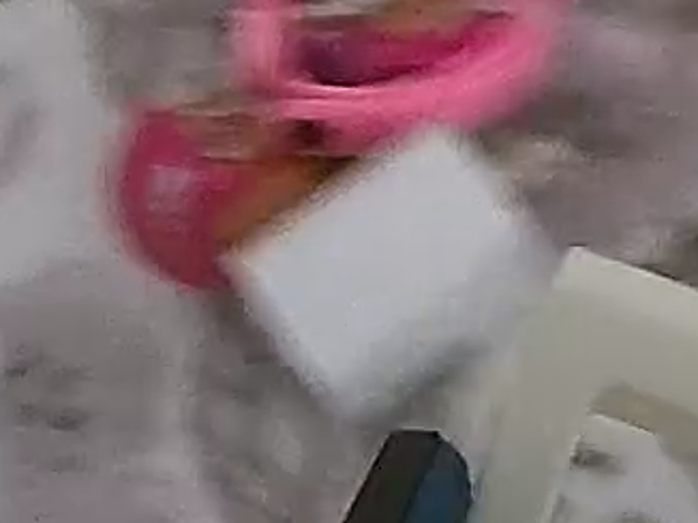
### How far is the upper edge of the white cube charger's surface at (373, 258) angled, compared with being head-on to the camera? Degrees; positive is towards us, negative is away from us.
-21

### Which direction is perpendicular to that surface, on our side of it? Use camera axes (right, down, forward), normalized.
x=-0.23, y=-0.34, z=-0.91

